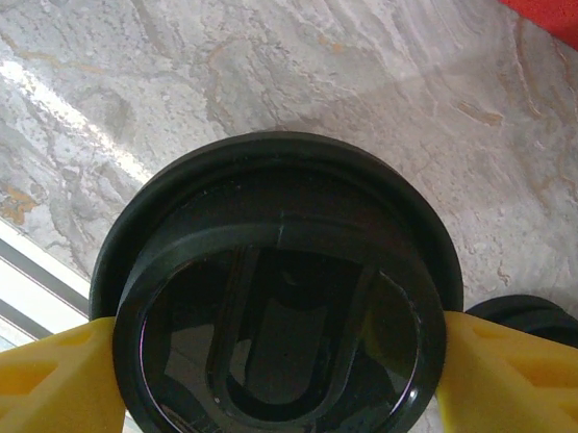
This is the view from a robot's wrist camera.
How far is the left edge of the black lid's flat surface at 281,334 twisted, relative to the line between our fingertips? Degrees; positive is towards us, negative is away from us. 1
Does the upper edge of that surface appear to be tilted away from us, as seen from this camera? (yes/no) no
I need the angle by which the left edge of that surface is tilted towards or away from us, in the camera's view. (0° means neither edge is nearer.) 2° towards us
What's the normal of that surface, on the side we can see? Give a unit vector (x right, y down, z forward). (0.05, 0.34, -0.94)
